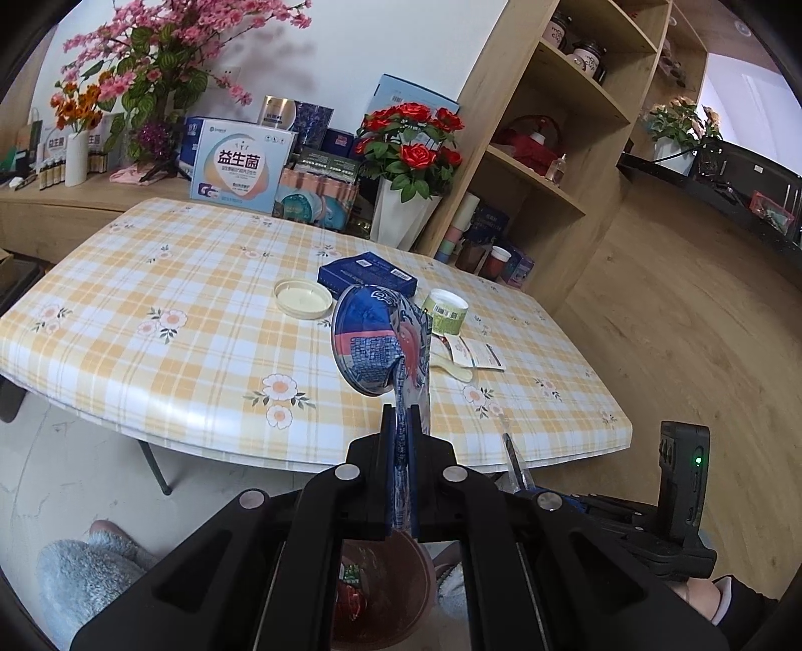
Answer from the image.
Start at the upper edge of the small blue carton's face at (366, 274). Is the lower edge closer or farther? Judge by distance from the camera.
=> Closer.
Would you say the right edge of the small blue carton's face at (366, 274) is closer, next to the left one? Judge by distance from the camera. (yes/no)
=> No.
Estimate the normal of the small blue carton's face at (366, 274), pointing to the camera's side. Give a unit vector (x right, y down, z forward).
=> x=0.35, y=-0.81, z=-0.47
